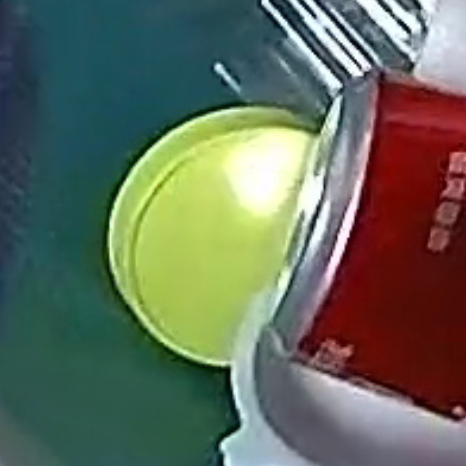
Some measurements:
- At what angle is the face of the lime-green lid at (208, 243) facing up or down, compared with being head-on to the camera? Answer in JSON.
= {"direction": "down", "degrees": 7}
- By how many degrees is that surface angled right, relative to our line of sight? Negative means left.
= -24
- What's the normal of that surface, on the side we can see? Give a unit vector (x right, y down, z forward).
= [-0.38, 0.11, -0.92]
